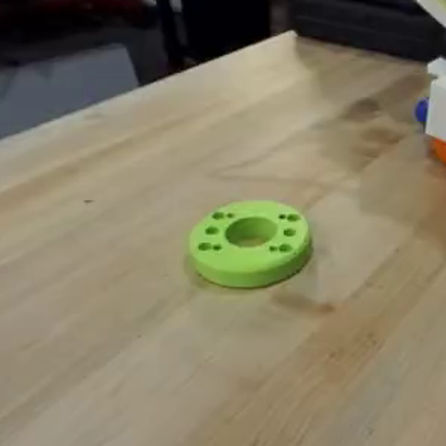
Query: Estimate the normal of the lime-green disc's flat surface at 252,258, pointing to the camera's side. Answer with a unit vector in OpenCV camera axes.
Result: x=-0.16, y=-0.79, z=-0.59
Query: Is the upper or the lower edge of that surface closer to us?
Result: Lower.
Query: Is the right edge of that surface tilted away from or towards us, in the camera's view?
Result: Towards.
